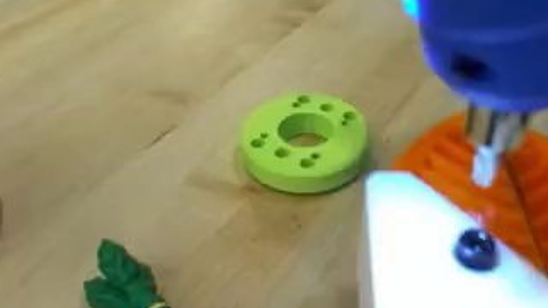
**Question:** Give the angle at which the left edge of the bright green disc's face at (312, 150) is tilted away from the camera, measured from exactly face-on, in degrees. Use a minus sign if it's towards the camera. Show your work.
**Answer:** Normal (right, down, forward): x=-0.06, y=-0.74, z=-0.67
Result: 1

